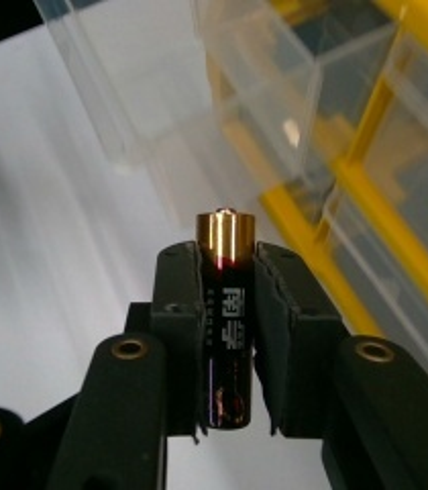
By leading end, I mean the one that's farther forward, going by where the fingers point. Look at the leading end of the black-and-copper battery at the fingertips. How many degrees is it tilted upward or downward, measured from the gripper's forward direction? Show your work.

Ends: upper (228, 209); lower (230, 428)
Axis, lower to upper (right, down, forward): x=0.00, y=-0.99, z=0.13
Fingers: x=-0.07, y=-0.31, z=0.95
Result: 64° up.

